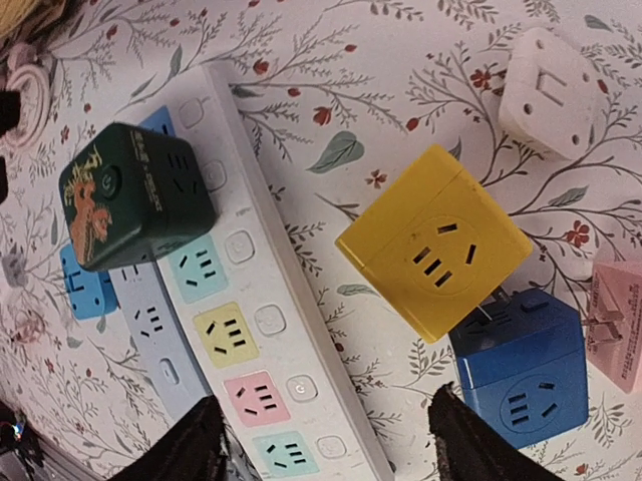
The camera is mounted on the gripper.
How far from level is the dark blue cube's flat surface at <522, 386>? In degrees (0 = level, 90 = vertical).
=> 1°
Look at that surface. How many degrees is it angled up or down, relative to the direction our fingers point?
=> 23° up
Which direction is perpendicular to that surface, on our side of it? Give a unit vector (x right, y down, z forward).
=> [-0.23, 0.04, -0.97]
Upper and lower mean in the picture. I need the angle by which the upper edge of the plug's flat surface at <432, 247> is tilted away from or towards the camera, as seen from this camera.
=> 4° towards the camera
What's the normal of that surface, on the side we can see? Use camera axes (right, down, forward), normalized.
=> [-0.24, 0.05, -0.97]
